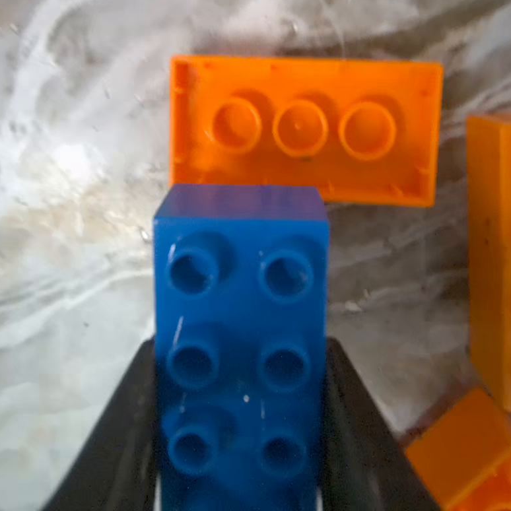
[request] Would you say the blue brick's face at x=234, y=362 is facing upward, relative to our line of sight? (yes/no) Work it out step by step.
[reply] Normal (right, down, forward): x=0.00, y=0.33, z=-0.94
Result: No
